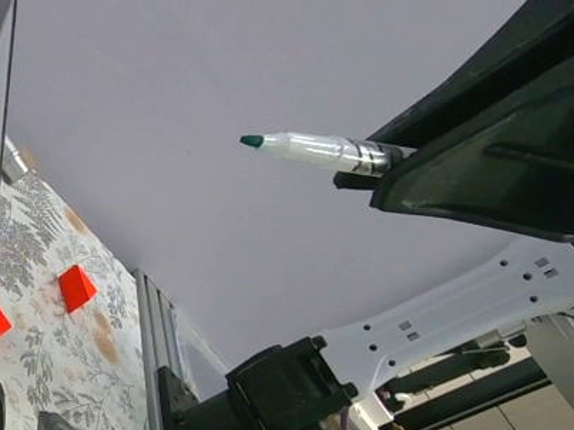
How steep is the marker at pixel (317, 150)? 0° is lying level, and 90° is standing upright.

29 degrees.

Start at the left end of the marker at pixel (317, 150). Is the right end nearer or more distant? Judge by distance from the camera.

More distant.

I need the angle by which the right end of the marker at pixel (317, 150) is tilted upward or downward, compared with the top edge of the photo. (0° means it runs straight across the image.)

9 degrees downward.

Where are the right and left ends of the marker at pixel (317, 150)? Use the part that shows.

(402, 164) and (240, 138)

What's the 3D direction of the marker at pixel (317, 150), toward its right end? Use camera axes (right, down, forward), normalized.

(0.70, 0.12, 0.70)

